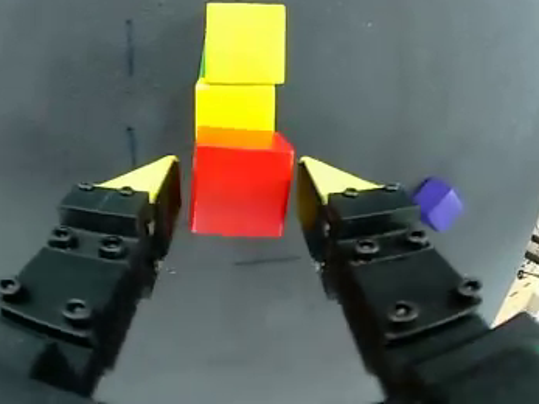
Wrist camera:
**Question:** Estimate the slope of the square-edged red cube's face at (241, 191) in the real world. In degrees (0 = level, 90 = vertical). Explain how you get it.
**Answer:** Normal (right, down, forward): (0.15, 0.47, -0.87)
Up: (0.19, 0.42, -0.89)
Result: 4°

